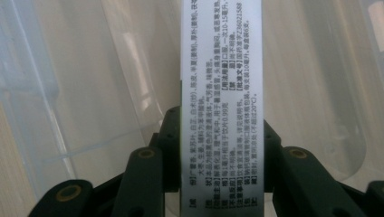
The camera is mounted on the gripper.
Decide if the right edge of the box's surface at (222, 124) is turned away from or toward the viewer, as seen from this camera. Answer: away
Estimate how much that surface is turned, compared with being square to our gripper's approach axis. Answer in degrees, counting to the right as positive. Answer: 5
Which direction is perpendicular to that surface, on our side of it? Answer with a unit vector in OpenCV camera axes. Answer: (0.09, -0.01, -1.00)
